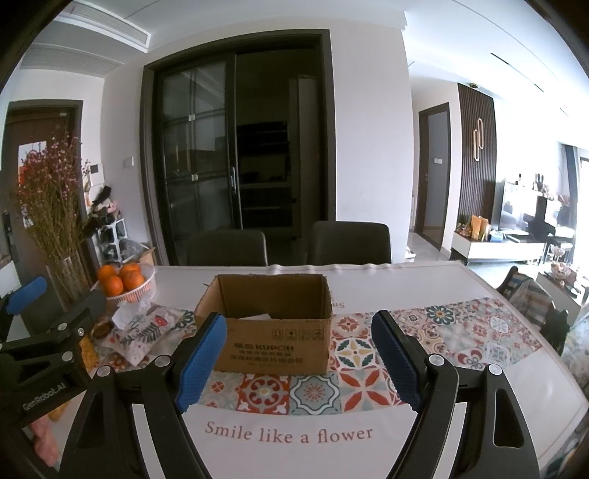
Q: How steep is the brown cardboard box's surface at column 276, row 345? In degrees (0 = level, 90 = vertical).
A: 88 degrees
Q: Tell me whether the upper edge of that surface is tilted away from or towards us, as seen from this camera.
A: towards us
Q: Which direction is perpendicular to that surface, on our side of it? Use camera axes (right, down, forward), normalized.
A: (-0.04, 0.35, -0.93)
